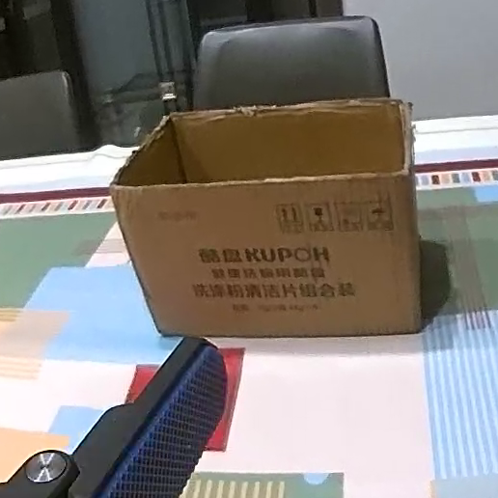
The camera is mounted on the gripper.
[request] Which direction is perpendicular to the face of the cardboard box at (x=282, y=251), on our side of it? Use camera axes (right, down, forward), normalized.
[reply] (-0.23, 0.59, -0.78)
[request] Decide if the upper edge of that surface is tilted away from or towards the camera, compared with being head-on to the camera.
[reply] Towards the camera
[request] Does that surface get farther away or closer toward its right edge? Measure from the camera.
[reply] Closer
